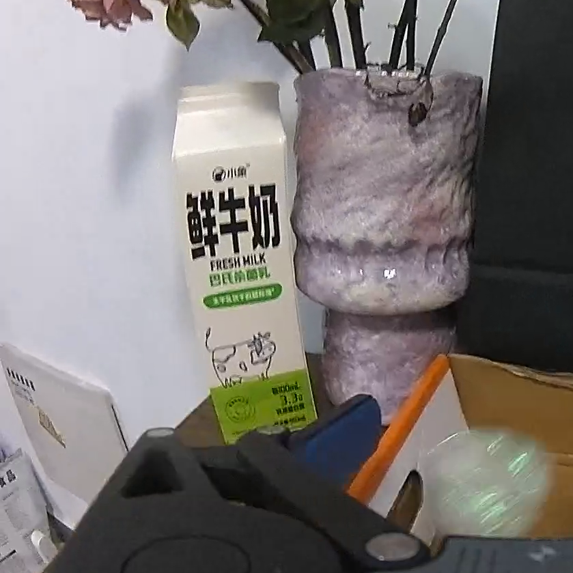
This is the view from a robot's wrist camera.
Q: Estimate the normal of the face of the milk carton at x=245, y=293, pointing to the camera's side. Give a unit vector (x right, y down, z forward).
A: (0.12, 0.32, -0.94)
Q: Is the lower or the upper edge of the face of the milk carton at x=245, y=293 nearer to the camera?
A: upper
